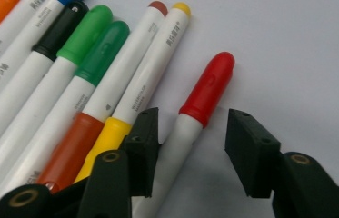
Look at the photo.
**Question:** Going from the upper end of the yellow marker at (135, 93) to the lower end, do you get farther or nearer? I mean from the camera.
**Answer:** nearer

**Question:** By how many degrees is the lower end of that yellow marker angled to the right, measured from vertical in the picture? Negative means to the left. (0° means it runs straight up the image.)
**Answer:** -31

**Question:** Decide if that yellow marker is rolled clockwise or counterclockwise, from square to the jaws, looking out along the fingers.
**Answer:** CW

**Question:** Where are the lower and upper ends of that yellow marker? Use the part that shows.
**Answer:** (82, 184) and (188, 6)

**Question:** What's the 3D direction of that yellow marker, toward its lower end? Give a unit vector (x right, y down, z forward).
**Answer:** [-0.43, 0.84, -0.32]

